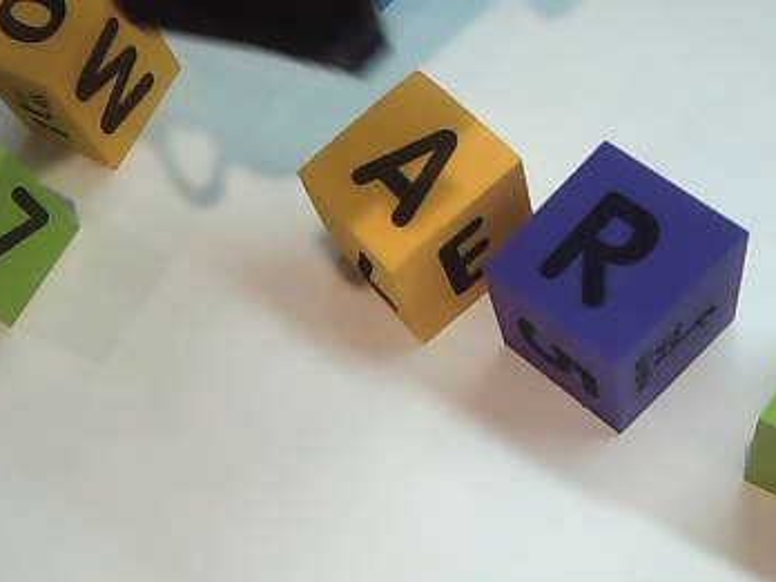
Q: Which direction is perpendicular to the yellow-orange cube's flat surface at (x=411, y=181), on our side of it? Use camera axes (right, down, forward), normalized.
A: [-0.25, -0.46, -0.85]
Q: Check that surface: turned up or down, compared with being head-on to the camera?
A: up
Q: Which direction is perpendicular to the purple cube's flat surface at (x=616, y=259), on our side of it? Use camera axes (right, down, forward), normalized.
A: [-0.25, -0.46, -0.85]
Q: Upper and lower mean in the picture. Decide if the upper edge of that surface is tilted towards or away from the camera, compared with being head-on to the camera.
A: away from the camera
